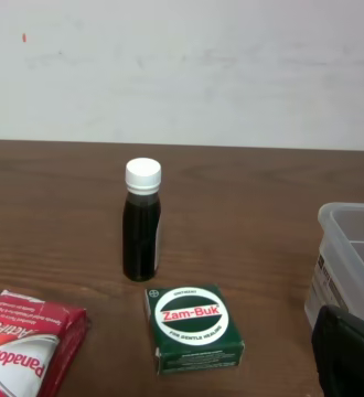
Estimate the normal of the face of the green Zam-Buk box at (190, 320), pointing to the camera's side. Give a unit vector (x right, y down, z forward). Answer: [0.03, -0.83, -0.55]
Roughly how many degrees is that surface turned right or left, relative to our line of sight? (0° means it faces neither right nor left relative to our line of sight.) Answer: Right by 4°.
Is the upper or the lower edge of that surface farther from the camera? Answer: Upper.
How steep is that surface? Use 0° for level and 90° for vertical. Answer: 3°.
